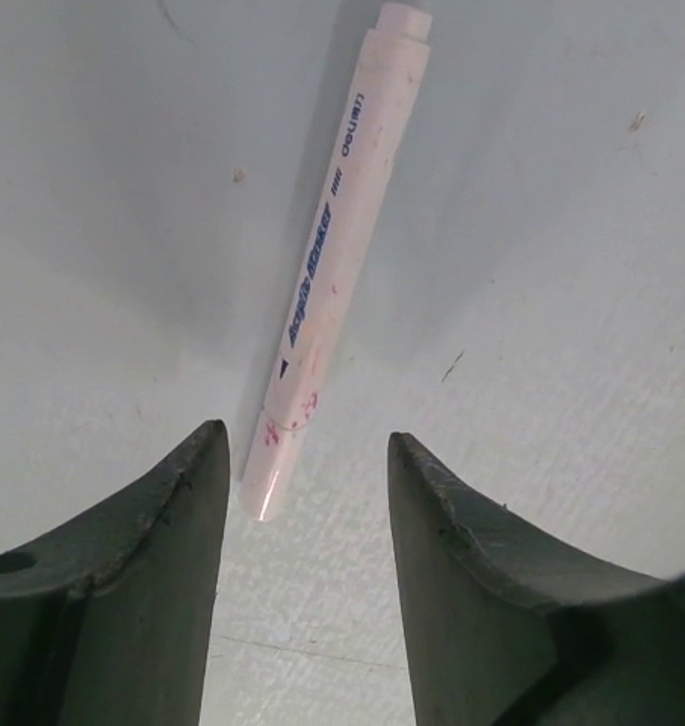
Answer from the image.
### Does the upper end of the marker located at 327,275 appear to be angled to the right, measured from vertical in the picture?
Yes

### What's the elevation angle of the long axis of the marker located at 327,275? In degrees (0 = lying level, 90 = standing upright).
2 degrees

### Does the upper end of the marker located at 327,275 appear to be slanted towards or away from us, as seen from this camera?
Towards us

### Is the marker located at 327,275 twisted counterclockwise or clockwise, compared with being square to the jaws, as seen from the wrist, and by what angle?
Clockwise by 18 degrees

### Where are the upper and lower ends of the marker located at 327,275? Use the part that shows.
408,6 and 253,518

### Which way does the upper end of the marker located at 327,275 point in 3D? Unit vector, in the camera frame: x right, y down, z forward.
[0.29, -0.88, -0.38]

